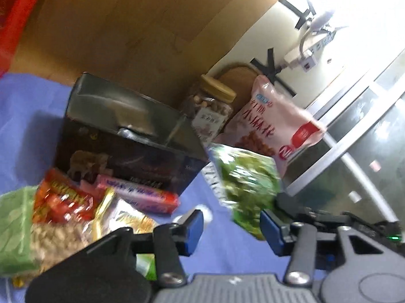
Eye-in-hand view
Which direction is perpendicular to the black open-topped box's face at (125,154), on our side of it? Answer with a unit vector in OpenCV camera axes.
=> x=0.37, y=0.64, z=-0.68
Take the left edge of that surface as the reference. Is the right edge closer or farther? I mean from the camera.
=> Farther
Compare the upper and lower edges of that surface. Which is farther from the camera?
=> Lower
